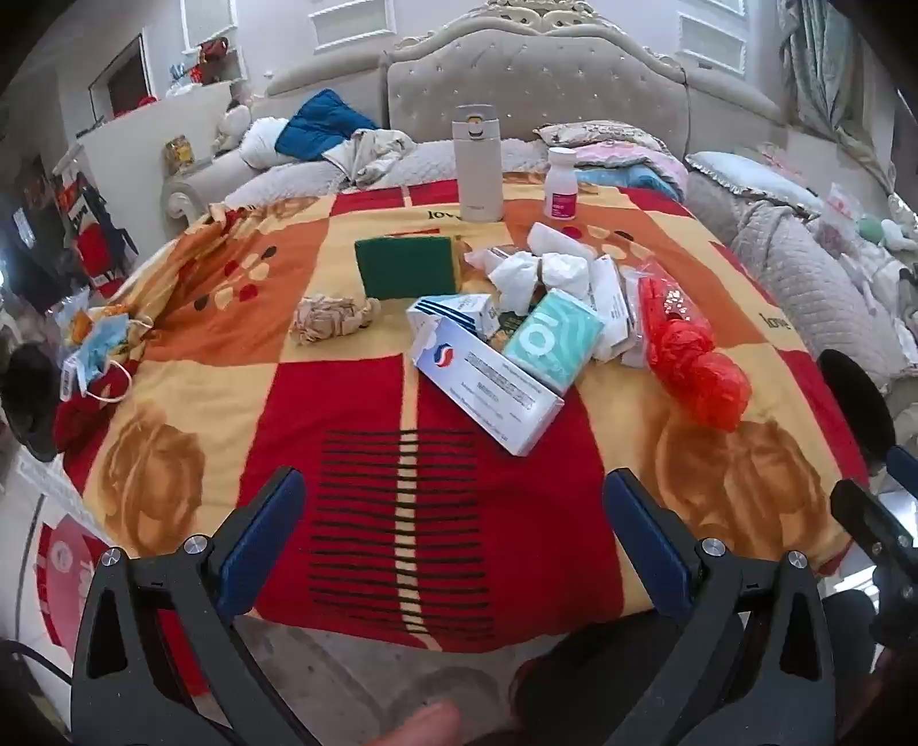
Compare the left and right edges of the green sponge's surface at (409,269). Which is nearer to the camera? Right.
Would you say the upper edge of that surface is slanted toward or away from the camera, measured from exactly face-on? Toward.
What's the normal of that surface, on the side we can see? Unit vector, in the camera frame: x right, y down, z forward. (-0.10, 0.68, -0.73)
